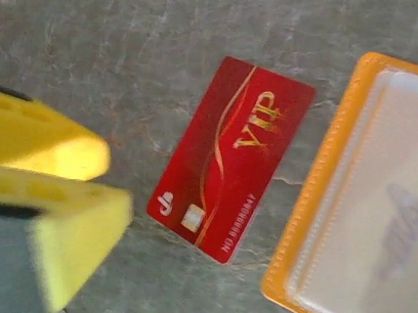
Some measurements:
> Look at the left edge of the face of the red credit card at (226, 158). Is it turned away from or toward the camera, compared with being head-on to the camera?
away
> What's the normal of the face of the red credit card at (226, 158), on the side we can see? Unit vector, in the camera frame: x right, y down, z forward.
[-0.54, -0.27, -0.80]
